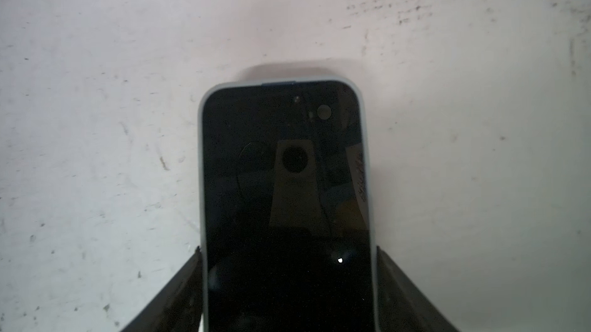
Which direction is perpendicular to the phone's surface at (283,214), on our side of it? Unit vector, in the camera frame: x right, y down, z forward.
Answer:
x=0.00, y=0.02, z=-1.00
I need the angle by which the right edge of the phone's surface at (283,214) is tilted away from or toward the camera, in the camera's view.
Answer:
3 deg toward
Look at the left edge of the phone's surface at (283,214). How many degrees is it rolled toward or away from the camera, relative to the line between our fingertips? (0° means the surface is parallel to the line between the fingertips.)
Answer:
1 deg away
